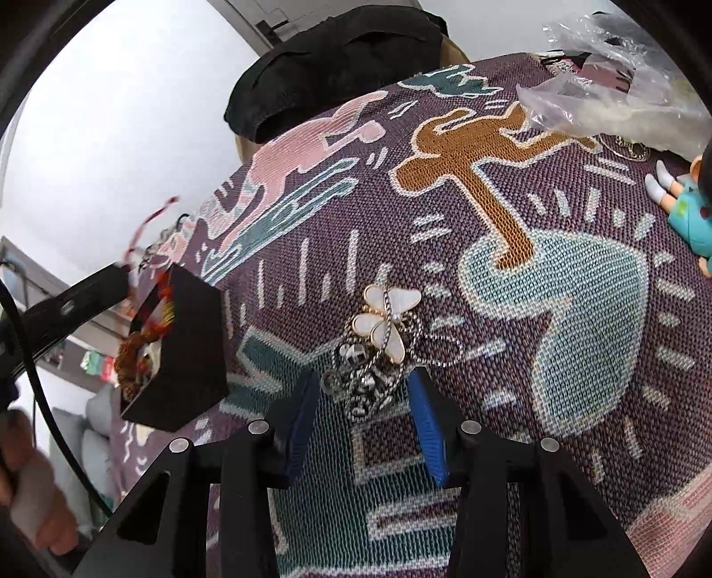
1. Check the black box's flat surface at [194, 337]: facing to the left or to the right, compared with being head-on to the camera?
to the right
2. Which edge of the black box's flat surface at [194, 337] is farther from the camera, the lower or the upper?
the upper edge
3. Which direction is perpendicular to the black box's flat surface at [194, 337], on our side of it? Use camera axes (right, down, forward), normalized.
[0.83, -0.52, -0.22]
